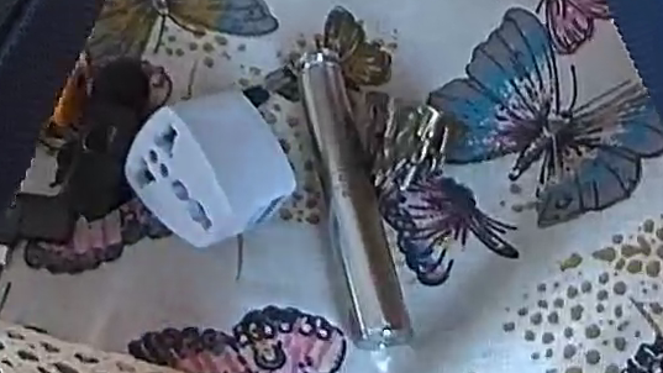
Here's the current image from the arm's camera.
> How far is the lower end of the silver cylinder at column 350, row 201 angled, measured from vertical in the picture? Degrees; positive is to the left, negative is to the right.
-14
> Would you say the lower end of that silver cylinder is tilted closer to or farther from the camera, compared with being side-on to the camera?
closer to the camera
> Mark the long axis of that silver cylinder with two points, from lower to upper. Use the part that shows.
column 387, row 348 and column 316, row 51
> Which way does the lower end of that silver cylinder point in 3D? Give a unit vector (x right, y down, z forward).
x=0.18, y=0.87, z=-0.46
